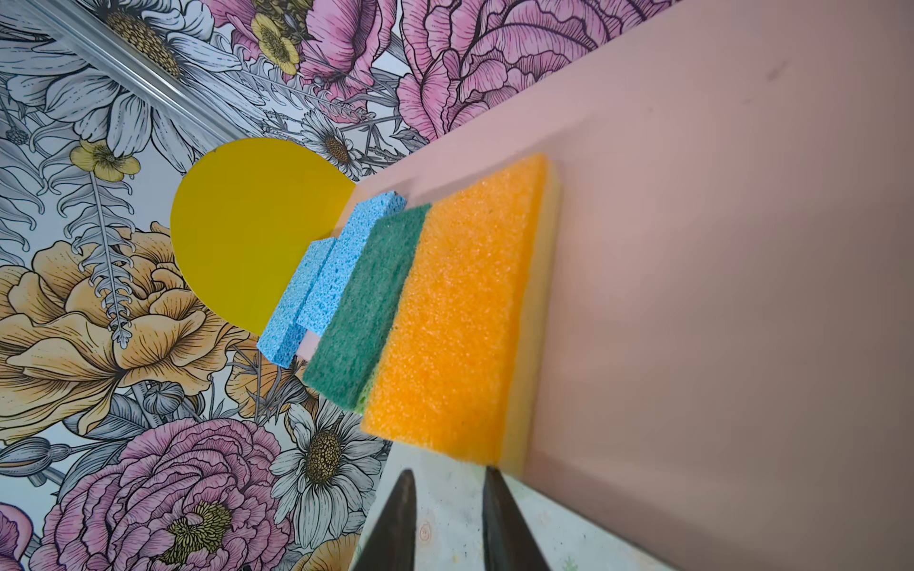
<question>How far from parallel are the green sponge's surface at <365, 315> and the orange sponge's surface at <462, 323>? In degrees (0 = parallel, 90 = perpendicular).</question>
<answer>1 degree</answer>
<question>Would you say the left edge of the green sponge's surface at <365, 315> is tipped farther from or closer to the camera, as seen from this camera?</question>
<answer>Farther from the camera</answer>
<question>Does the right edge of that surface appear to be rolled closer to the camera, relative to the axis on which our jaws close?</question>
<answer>Yes</answer>
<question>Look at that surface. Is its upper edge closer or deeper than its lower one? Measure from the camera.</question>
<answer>Deeper</answer>
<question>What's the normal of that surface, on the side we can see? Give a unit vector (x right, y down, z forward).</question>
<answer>(-0.64, -0.45, -0.62)</answer>
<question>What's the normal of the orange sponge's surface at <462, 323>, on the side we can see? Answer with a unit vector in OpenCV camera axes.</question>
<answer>(-0.64, -0.44, -0.62)</answer>
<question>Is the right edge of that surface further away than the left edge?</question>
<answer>No</answer>
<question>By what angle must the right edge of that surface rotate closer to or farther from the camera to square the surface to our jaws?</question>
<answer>Turn it farther from the camera by 42 degrees</answer>
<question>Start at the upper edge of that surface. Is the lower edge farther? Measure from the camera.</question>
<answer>No</answer>
